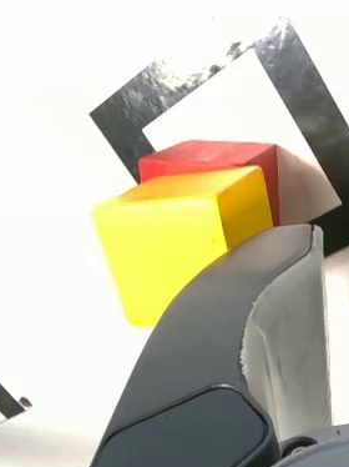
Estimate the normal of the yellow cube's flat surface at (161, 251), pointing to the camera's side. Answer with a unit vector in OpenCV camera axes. x=-0.44, y=0.35, z=-0.83
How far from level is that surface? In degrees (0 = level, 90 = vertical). 1 deg.
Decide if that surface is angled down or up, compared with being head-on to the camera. Down.
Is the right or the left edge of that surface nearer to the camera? The right edge.
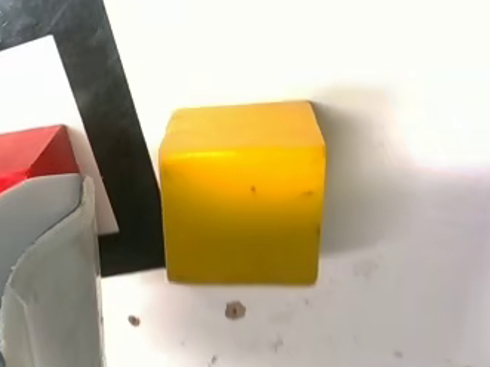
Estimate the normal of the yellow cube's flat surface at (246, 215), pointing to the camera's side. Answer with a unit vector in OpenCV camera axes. x=-0.02, y=0.42, z=-0.91
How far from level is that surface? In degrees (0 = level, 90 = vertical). 2 deg.
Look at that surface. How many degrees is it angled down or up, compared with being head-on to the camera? 28 deg down.
